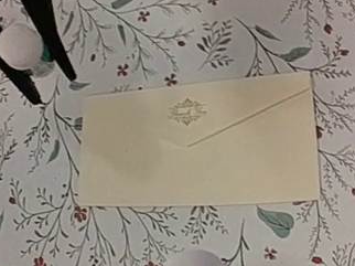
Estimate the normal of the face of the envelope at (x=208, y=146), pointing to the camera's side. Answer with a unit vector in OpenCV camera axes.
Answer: x=-0.32, y=-0.24, z=-0.92
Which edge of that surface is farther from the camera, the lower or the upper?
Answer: upper
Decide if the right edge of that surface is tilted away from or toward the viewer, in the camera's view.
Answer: toward
